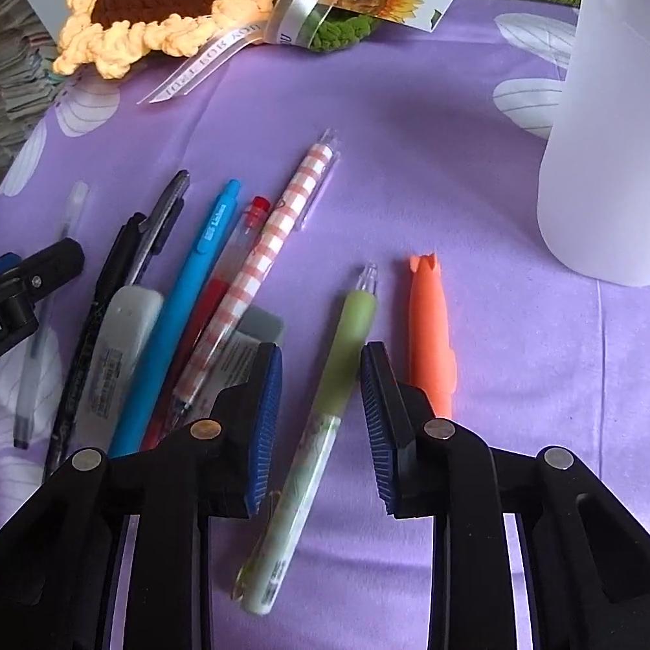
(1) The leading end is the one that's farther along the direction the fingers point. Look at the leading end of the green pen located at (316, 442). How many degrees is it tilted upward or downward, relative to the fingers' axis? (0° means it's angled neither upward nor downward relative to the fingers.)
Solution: Upward by 50 degrees.
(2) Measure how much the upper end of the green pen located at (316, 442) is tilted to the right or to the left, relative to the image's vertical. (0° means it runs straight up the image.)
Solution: To the right by 20 degrees.
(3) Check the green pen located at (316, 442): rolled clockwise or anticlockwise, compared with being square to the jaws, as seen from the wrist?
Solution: Clockwise.
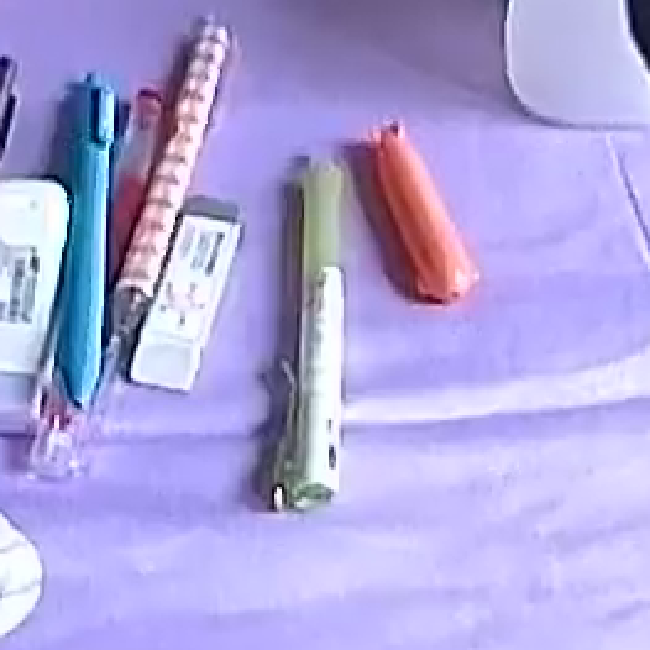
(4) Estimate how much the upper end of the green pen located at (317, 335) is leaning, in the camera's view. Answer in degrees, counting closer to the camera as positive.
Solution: -42
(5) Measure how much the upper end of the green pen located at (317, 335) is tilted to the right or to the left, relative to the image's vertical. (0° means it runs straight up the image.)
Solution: To the right by 3 degrees.
